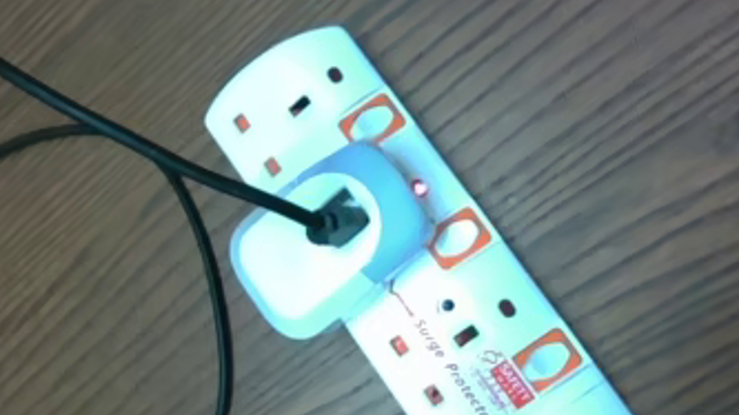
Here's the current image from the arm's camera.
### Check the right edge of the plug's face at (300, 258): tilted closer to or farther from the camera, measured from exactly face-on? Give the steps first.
Normal (right, down, forward): [-0.28, -0.11, -0.95]
Result: Closer to the camera

